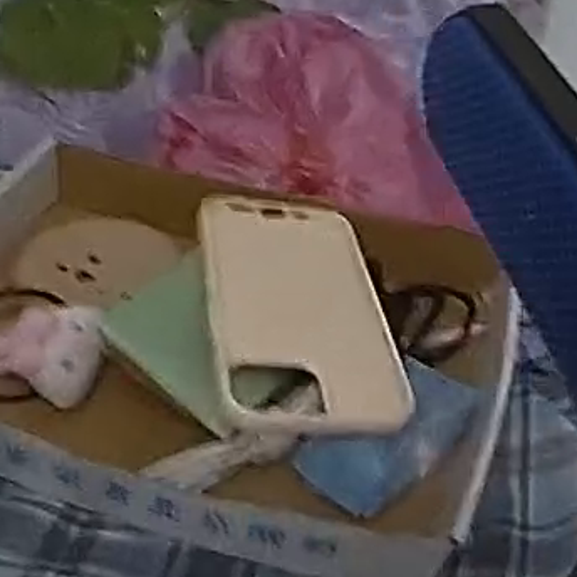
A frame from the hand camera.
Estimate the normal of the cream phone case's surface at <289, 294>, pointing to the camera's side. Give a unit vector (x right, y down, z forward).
[0.23, -0.76, -0.60]
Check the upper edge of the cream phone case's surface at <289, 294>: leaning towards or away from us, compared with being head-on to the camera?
away
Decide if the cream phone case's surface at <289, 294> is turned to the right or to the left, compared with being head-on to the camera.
right
